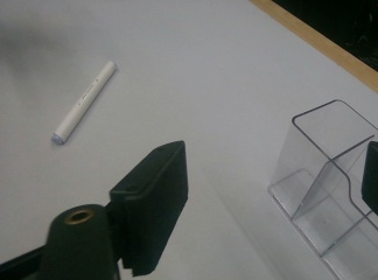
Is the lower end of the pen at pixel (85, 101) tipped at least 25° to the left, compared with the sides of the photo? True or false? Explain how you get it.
Ends: lower (55, 143); upper (114, 62)
Result: true

